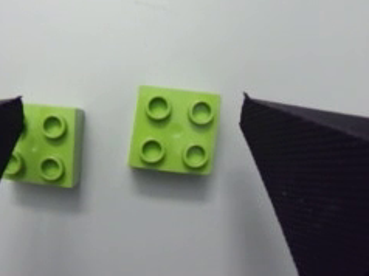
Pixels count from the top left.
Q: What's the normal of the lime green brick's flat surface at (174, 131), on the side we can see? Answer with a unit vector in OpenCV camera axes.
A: [0.12, 0.07, -0.99]
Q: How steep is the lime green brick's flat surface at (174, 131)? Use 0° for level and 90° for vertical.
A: 2 degrees
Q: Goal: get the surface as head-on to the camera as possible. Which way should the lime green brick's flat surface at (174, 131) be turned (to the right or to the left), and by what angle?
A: turn it to the left by 5 degrees
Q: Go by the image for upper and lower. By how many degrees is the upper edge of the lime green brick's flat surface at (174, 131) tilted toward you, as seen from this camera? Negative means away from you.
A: 3
